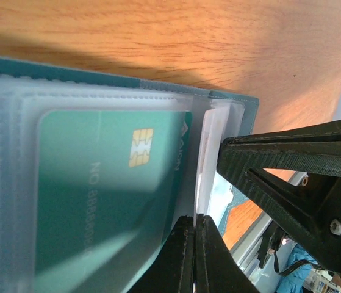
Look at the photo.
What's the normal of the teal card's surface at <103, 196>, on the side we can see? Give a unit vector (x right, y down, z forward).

[0.75, 0.30, -0.59]

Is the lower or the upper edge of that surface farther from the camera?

Lower

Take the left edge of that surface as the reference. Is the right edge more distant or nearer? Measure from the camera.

More distant

